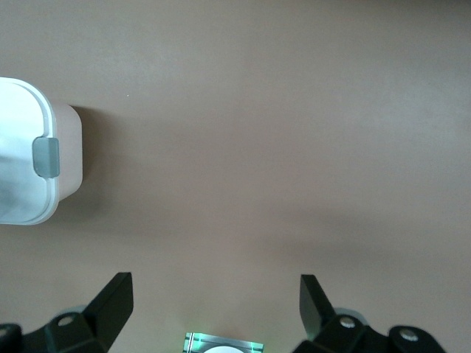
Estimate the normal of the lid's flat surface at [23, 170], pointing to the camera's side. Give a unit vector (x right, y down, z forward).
[0.08, 0.22, -0.97]

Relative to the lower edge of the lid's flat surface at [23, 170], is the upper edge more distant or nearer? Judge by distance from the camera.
nearer

